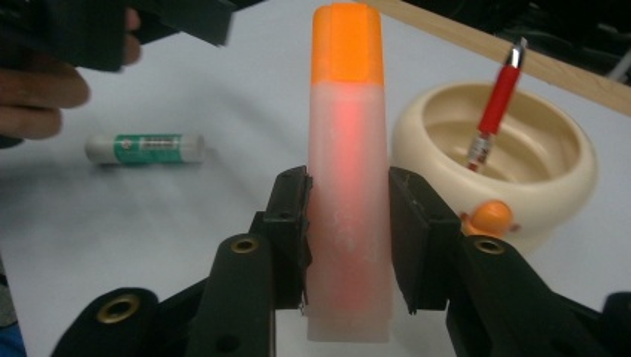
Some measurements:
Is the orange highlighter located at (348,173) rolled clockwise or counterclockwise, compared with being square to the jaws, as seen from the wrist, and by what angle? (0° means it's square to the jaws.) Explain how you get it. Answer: Ends: upper (346,3); lower (349,341)
Axis, lower to upper (right, down, forward): [0.01, -0.98, 0.19]
Fingers: [-0.01, -0.31, 0.95]
Result: 0°.
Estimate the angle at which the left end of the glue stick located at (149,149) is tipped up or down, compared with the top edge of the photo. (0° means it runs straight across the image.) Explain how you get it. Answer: Ends: left (86,150); right (204,148)
Result: Down by 1°.
